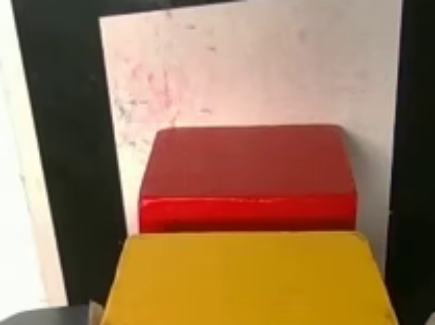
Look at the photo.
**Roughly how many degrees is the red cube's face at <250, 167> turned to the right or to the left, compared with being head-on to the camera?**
1° to the left

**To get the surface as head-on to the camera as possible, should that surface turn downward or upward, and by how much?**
Turn it 71° downward

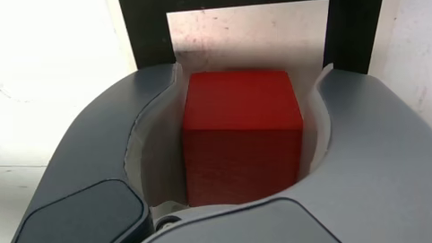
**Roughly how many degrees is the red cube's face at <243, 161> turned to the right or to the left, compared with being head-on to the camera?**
0°

